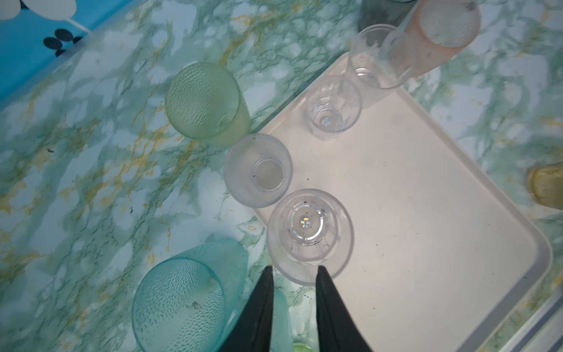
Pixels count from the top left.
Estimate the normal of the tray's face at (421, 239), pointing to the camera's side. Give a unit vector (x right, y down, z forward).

x=-0.08, y=-0.06, z=-0.99

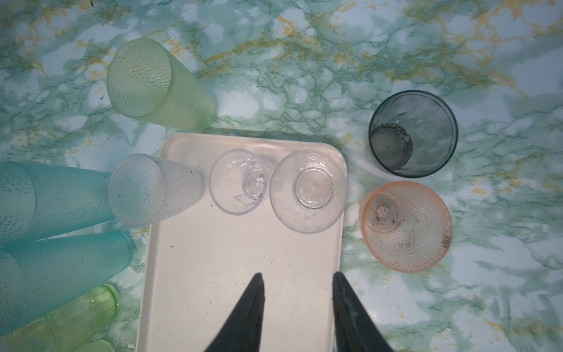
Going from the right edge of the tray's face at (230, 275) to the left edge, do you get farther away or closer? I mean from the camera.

Farther away

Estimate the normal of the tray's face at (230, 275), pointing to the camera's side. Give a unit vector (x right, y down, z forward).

x=-0.23, y=-0.03, z=-0.97

